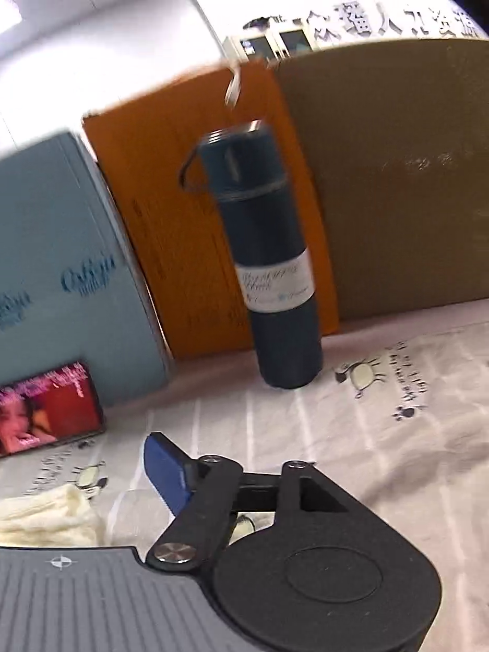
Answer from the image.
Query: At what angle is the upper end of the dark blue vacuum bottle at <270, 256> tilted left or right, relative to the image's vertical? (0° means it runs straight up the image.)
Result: left by 15 degrees
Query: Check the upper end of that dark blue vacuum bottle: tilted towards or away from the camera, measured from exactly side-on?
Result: towards the camera
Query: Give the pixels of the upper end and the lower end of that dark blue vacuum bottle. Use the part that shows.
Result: <227, 128> and <297, 388>
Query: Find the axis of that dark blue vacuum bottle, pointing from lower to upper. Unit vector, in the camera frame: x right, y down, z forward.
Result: [-0.23, -0.87, -0.45]
